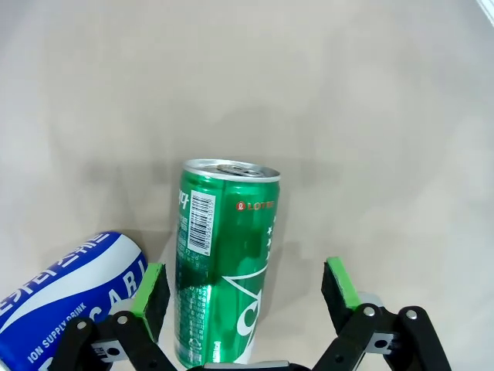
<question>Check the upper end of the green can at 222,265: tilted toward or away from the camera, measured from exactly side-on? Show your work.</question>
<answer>Ends: upper 231,160; lower 216,370
Axis, lower to upper (right, down, forward): x=0.10, y=-0.97, z=-0.21
Result: toward the camera</answer>
